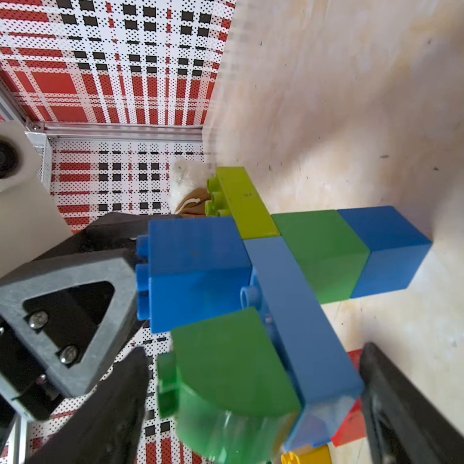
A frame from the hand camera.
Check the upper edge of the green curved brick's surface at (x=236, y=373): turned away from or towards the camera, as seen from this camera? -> Away from the camera
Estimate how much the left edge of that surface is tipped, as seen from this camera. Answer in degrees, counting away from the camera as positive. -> -5
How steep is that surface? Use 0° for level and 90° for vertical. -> 87°
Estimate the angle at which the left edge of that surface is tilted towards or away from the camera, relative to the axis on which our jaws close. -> Towards the camera by 5°
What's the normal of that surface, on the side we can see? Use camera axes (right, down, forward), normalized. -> [0.07, -0.74, -0.66]
